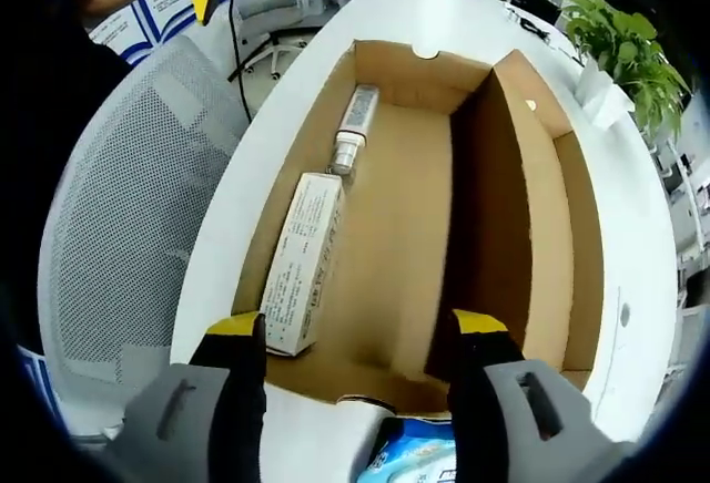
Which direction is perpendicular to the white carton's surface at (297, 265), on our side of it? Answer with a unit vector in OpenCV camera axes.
[0.05, -0.27, -0.96]
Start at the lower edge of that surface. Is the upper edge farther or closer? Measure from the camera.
Farther
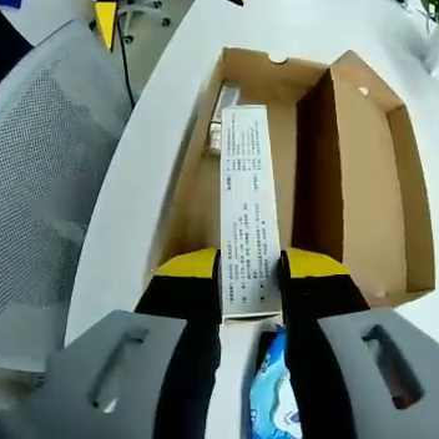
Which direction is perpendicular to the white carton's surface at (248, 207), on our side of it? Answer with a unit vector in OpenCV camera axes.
[-0.08, -0.29, -0.95]
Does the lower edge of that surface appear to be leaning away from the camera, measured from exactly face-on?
No
